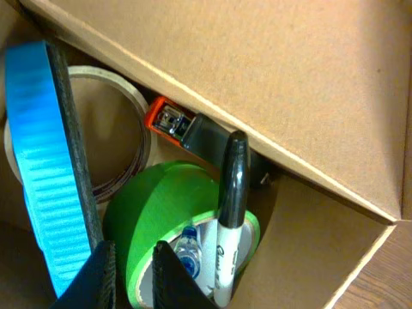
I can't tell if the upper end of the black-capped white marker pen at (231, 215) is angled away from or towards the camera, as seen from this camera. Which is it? Towards the camera.
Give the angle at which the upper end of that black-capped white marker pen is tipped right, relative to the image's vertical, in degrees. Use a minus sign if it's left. 6
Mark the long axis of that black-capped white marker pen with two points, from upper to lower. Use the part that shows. (240, 131) and (221, 307)
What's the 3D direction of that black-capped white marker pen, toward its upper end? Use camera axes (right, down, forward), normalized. (0.03, -0.85, -0.52)
